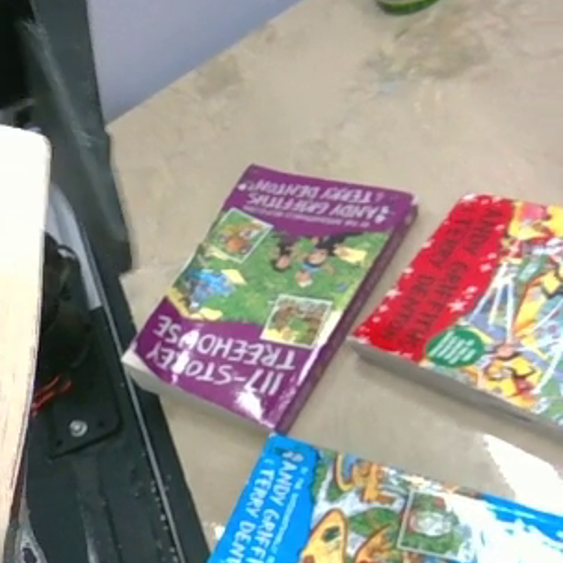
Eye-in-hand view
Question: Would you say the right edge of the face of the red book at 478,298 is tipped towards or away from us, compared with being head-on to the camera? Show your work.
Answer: Normal (right, down, forward): x=-0.32, y=-0.56, z=-0.77
Result: towards

